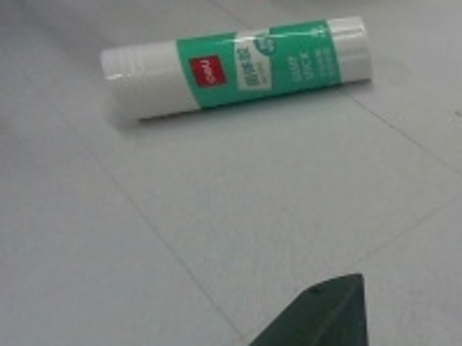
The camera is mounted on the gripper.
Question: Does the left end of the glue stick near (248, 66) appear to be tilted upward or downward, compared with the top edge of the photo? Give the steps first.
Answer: Ends: left (110, 87); right (368, 47)
Result: downward

